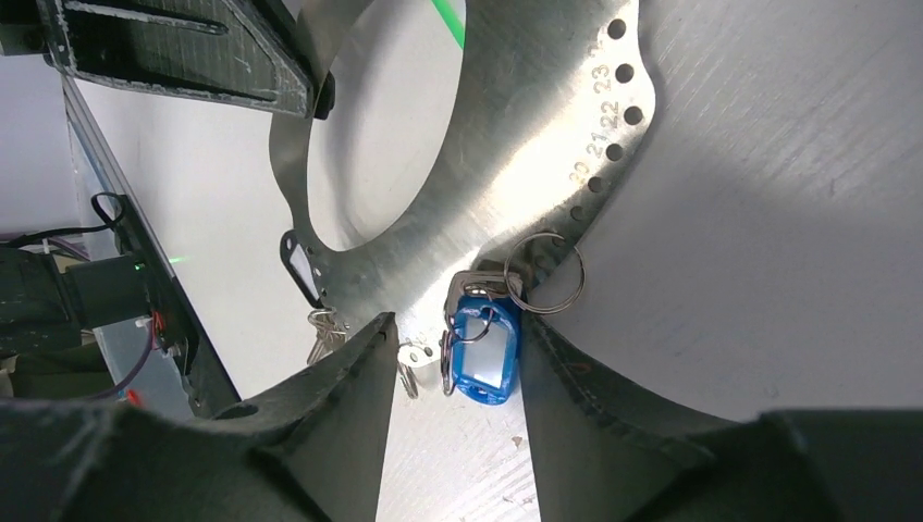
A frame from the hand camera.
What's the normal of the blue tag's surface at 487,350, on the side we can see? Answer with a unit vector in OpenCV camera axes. [-0.46, 0.25, -0.85]
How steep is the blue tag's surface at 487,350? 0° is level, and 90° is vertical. 15 degrees
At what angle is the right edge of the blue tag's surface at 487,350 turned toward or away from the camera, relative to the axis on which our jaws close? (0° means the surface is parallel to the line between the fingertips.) 27 degrees toward the camera
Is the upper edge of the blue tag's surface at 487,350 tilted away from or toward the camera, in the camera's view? toward the camera
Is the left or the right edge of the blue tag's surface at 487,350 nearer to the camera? the right edge
